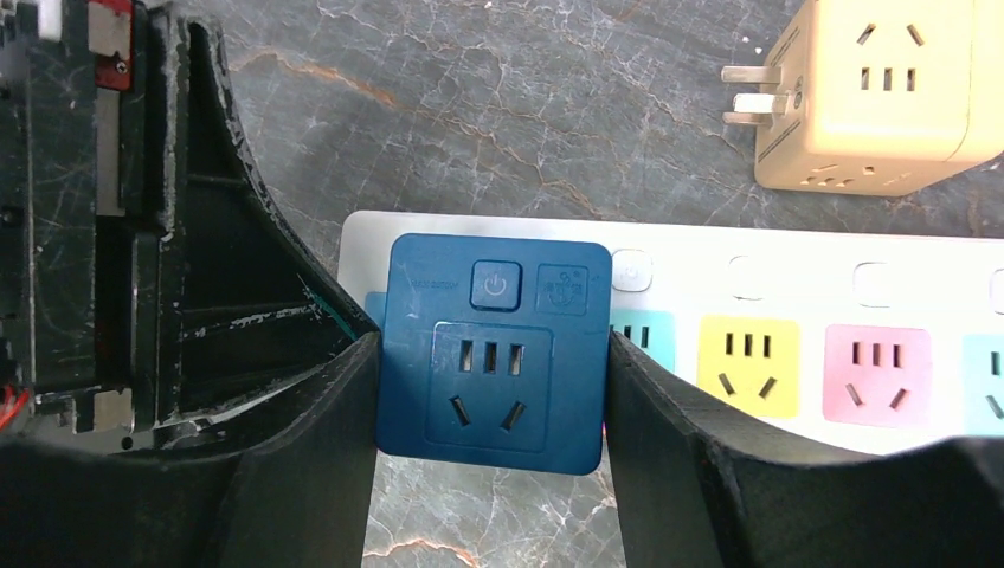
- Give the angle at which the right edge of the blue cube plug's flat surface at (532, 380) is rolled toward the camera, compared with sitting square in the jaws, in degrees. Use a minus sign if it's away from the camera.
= 7
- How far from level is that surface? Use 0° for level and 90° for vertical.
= 2 degrees
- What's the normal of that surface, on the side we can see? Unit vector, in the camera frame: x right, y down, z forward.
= [-0.12, -0.12, -0.99]
